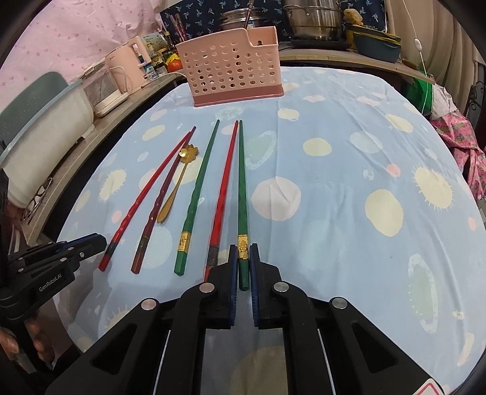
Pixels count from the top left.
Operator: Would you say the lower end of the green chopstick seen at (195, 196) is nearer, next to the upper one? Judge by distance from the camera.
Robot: yep
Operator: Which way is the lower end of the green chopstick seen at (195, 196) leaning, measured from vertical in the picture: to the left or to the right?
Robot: left
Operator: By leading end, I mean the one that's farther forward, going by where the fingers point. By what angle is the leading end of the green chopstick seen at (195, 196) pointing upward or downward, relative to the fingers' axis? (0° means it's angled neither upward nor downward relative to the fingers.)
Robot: up by 38°
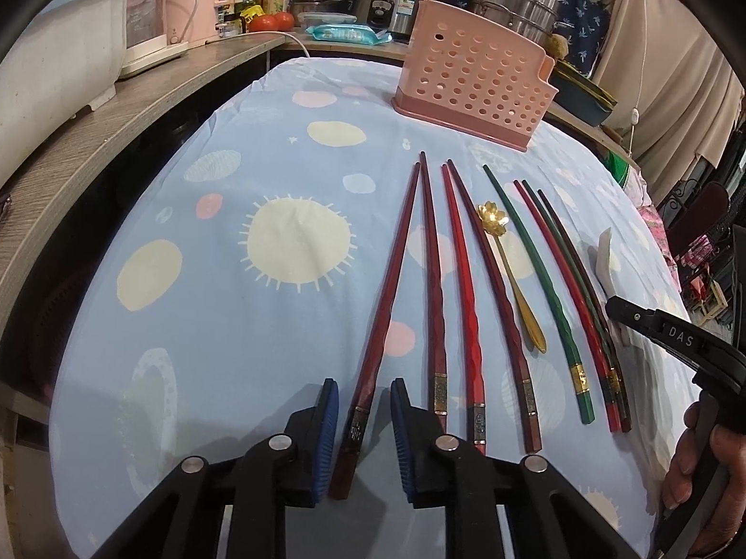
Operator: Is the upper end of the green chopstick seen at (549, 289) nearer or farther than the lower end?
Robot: farther
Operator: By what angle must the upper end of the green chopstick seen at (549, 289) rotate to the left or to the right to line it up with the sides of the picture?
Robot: turn it right by 22°
